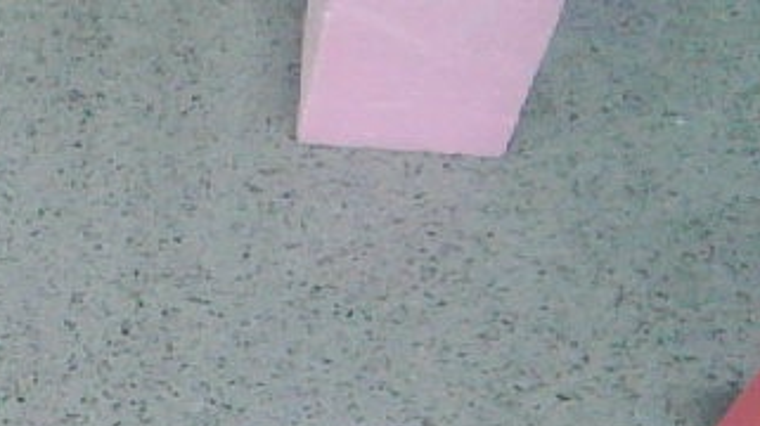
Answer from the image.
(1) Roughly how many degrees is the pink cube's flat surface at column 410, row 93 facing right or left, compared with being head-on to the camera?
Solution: Right by 2 deg
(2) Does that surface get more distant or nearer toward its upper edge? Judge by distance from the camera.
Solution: Nearer
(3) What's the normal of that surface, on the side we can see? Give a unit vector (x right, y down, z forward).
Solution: (0.01, 0.69, -0.72)
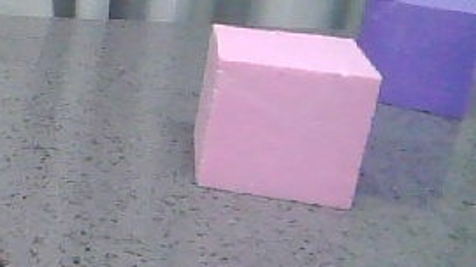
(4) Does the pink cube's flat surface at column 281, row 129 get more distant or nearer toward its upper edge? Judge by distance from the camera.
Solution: Nearer
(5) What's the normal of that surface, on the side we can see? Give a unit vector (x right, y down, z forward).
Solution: (0.04, 0.37, -0.93)
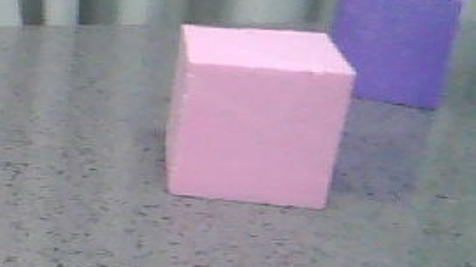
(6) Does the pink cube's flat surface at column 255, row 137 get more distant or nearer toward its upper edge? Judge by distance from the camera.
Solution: Nearer
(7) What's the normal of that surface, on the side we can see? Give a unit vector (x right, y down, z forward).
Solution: (0.07, 0.37, -0.93)
